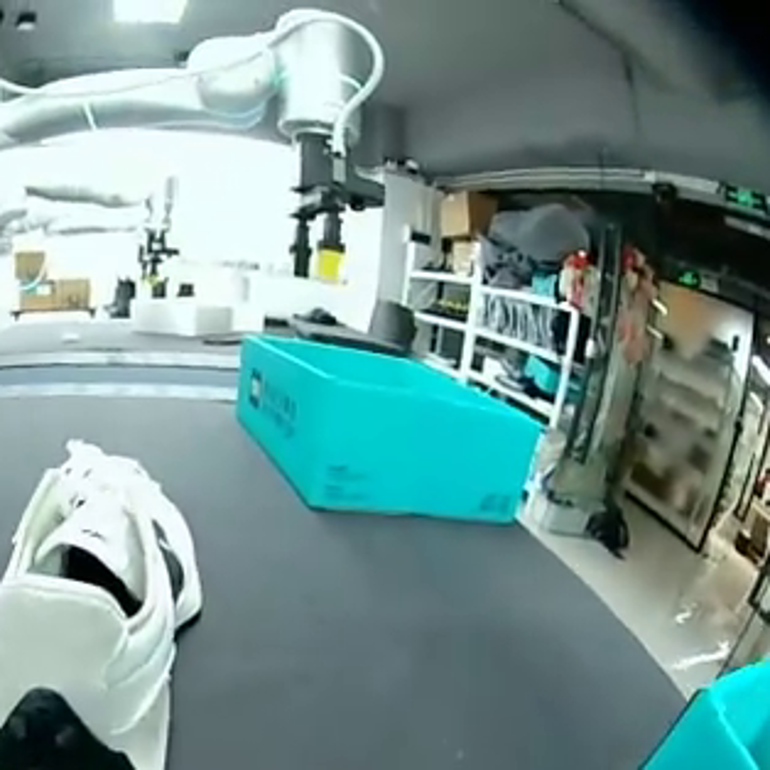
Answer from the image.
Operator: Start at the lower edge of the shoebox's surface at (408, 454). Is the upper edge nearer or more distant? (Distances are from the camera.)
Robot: Nearer
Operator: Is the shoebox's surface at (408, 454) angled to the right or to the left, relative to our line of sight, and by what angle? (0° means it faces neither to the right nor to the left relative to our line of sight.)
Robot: To the right by 31 degrees
